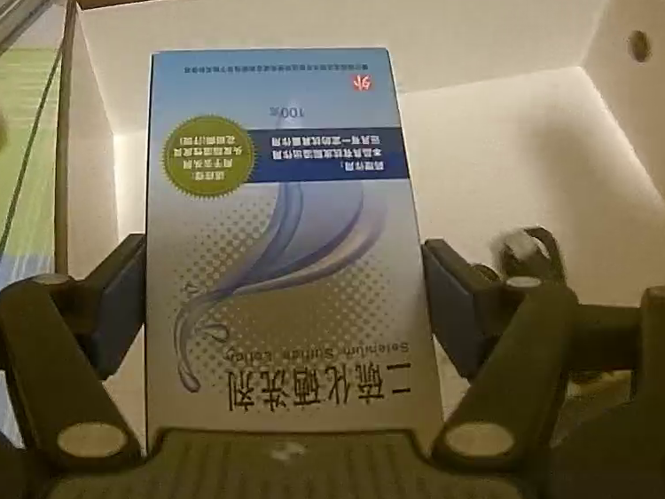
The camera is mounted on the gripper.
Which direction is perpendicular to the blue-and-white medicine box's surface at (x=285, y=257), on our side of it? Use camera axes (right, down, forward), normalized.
(0.11, -0.33, -0.94)
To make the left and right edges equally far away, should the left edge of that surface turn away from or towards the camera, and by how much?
Turn it away from the camera by 3°
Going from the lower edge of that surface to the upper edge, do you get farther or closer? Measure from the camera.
Farther
